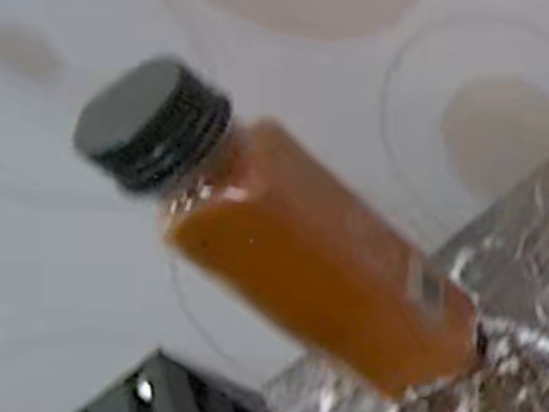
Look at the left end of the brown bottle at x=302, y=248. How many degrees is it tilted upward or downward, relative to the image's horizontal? Upward by 39 degrees
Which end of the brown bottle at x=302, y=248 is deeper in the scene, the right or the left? The right end
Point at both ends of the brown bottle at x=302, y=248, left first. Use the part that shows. x=103, y=87 and x=462, y=377
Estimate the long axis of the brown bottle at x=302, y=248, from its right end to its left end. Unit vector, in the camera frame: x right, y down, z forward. x=-0.71, y=-0.64, z=-0.31
